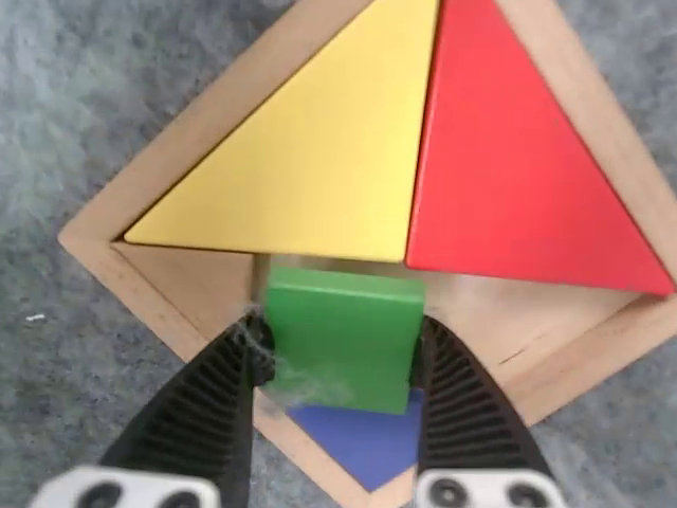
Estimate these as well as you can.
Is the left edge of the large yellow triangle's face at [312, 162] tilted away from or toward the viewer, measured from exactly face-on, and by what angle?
away by 4 degrees

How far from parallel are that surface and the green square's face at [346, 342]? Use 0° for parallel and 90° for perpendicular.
8 degrees

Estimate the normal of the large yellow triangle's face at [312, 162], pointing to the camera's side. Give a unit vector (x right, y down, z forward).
x=-0.02, y=0.25, z=-0.97

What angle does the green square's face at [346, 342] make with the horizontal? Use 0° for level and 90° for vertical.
7 degrees

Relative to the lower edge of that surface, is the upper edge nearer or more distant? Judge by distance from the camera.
nearer

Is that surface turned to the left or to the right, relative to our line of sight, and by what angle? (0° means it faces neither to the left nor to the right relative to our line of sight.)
left by 5 degrees

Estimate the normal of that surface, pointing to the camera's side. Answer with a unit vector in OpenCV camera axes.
x=-0.10, y=0.36, z=-0.93

